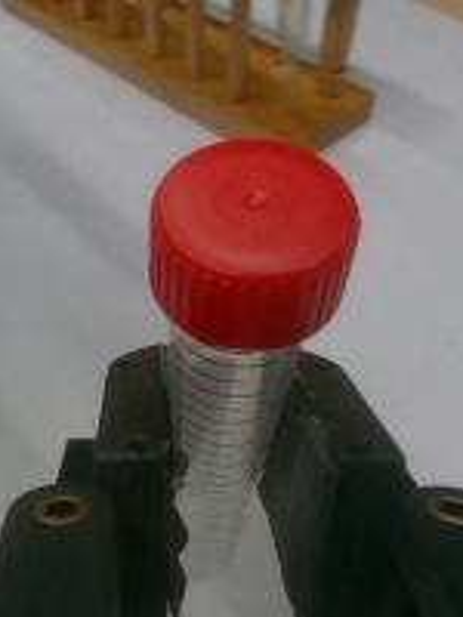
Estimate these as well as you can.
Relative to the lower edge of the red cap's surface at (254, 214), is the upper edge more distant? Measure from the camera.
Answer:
yes
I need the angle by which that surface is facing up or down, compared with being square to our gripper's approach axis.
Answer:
44 degrees up
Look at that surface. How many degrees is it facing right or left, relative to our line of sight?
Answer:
5 degrees right
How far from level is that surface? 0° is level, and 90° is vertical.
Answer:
11 degrees
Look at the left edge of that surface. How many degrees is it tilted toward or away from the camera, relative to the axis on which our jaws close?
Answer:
4 degrees away
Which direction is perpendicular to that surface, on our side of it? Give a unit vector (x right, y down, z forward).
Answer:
[0.05, -0.52, -0.85]
